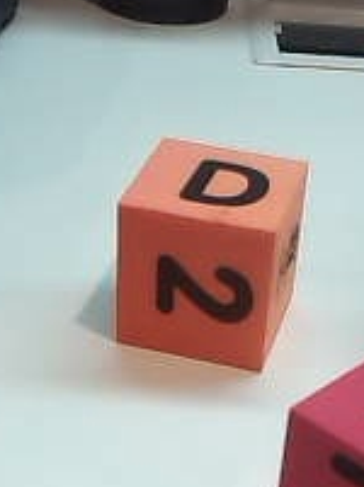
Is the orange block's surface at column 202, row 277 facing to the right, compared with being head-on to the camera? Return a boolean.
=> false
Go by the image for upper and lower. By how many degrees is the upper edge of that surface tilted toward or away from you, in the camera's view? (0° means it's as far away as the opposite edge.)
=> toward by 29 degrees
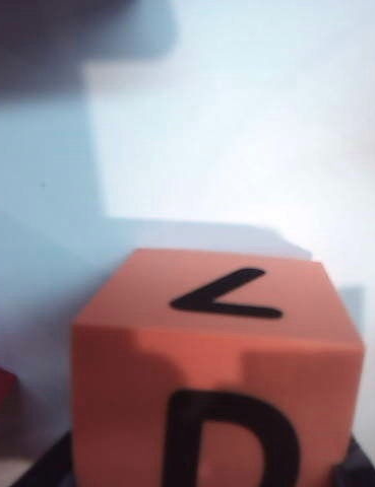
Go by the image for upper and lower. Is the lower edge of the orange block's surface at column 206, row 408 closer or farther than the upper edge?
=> farther
